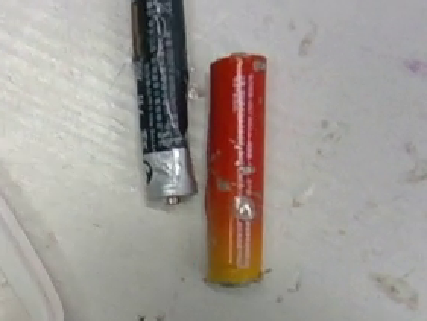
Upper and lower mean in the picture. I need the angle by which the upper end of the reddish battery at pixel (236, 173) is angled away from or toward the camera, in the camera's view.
Away by 4 degrees
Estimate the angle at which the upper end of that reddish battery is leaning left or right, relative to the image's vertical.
Right by 1 degree
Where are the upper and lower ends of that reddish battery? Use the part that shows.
(239, 53) and (233, 285)
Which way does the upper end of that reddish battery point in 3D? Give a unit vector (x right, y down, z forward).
(-0.02, -1.00, 0.09)
